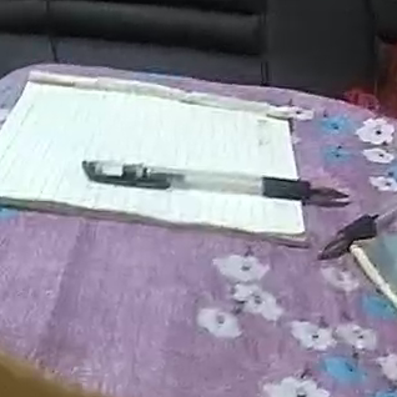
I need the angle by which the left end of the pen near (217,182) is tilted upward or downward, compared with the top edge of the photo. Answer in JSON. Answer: {"direction": "up", "degrees": 5}
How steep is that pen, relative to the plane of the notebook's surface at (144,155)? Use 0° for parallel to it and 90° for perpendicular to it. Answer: 2°
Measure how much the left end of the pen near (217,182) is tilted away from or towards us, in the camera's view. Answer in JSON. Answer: {"direction": "towards", "degrees": 8}
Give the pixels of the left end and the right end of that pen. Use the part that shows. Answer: (84,174) and (347,196)
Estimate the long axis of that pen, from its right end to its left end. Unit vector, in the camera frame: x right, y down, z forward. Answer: (-0.99, -0.03, -0.12)
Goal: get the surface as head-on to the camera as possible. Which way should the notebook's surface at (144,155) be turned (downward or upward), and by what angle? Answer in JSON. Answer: {"turn": "down", "degrees": 63}
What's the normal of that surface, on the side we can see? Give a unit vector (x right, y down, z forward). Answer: (0.12, -0.87, -0.48)
